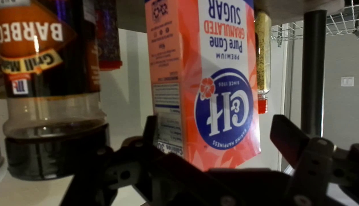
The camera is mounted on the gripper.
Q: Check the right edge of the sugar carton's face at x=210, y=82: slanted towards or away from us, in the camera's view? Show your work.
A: Normal (right, down, forward): [0.64, 0.00, -0.77]
Result: Away.
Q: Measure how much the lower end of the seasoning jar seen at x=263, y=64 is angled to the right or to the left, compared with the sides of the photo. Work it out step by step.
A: Ends: lower x=263, y=114; upper x=263, y=10
Result: 0 degrees.
